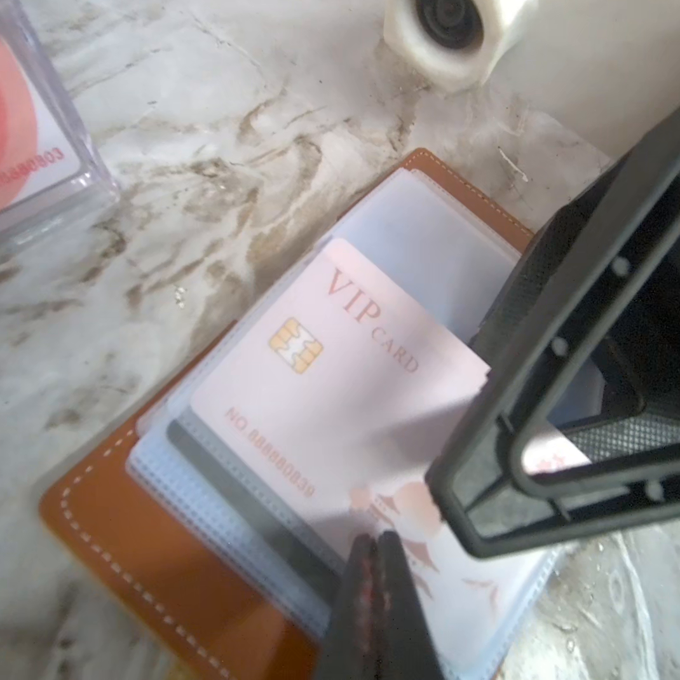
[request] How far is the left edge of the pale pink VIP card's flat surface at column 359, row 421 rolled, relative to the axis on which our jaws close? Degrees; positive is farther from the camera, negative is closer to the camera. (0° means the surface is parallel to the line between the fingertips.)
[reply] -2
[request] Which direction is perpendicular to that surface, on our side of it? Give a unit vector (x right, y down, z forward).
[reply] x=-0.03, y=-0.19, z=-0.98
